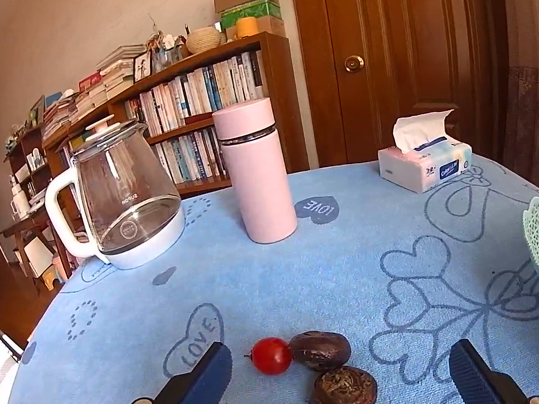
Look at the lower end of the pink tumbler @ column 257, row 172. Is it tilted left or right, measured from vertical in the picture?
Right
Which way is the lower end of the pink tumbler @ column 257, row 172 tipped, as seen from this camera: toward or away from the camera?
Away
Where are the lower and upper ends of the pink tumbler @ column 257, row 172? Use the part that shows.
column 277, row 241 and column 238, row 103
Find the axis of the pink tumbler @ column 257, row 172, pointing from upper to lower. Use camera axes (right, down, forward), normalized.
(0.26, 0.88, 0.39)
